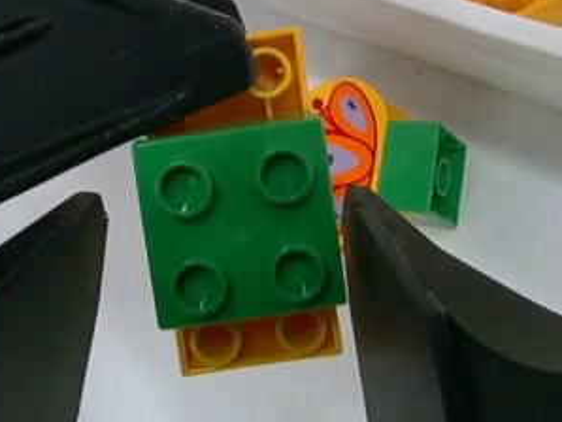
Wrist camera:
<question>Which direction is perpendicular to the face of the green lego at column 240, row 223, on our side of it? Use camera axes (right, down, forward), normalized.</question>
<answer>x=0.03, y=0.18, z=-0.98</answer>
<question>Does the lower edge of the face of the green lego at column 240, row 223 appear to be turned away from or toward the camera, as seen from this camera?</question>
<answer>Away.</answer>
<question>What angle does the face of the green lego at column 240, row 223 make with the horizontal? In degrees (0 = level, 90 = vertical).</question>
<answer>38 degrees.</answer>
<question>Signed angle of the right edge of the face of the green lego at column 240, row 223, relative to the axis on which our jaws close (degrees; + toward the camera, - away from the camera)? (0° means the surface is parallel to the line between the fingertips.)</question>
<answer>0</answer>
